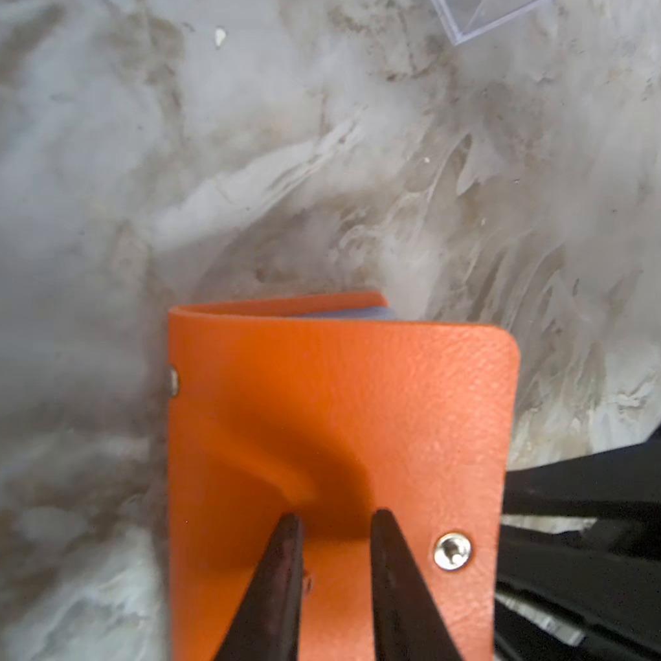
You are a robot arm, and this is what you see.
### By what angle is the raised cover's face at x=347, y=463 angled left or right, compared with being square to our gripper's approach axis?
right by 2°

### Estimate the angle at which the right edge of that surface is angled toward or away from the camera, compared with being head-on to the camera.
away from the camera by 5°

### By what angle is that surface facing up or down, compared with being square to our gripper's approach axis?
up by 17°

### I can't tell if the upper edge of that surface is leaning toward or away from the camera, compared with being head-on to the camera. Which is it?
toward the camera

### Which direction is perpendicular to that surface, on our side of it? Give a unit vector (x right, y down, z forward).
x=0.04, y=0.25, z=-0.97

